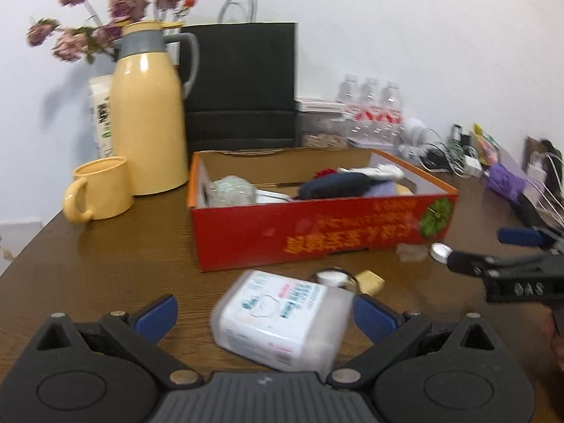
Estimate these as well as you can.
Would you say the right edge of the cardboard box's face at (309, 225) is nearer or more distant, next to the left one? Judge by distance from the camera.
more distant
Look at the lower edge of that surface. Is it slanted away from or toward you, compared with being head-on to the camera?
away
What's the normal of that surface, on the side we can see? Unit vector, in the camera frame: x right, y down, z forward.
[0.25, 0.47, -0.85]
